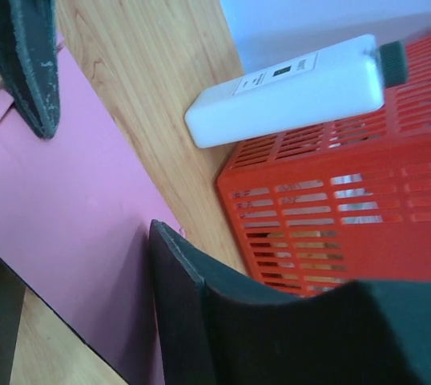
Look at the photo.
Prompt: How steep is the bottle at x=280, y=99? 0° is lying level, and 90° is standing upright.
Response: 88°.

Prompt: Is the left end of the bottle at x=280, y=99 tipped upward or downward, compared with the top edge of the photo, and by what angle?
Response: 17° downward.

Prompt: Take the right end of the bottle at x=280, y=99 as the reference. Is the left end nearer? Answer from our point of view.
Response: No.

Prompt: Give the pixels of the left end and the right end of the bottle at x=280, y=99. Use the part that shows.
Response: x=187, y=127 and x=406, y=60

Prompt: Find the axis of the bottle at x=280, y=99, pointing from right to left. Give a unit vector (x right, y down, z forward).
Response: (-0.91, 0.15, 0.39)

